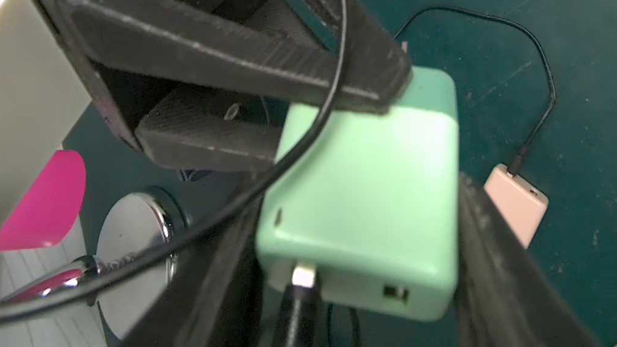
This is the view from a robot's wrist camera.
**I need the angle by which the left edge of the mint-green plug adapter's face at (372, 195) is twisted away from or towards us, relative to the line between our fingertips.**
2 degrees towards us

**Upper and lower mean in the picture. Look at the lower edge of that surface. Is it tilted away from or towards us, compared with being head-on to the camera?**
towards us

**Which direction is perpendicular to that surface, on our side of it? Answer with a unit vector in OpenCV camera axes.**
(-0.06, -0.34, -0.94)

